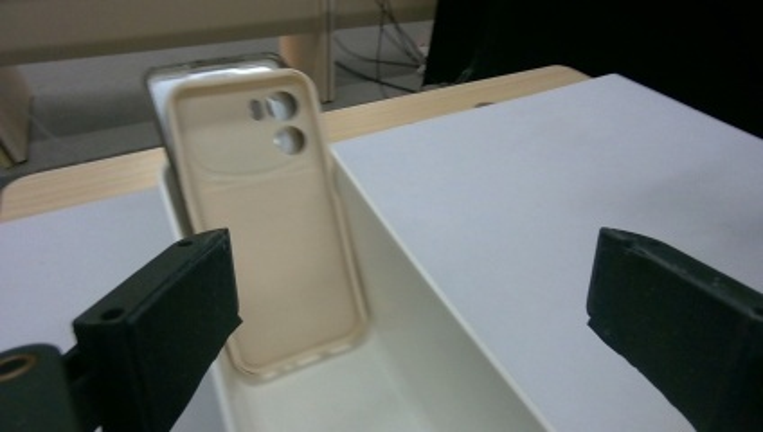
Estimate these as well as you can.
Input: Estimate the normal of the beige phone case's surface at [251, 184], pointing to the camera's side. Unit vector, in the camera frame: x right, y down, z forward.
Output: [0.42, 0.09, -0.90]
